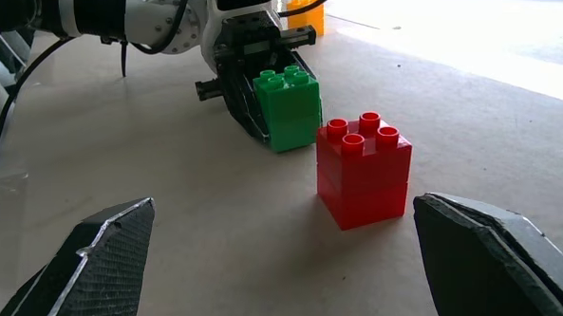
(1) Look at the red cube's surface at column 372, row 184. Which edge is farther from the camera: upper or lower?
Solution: lower
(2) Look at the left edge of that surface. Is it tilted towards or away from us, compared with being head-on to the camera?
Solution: towards
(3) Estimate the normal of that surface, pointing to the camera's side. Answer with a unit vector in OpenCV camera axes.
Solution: [0.23, 0.48, -0.85]
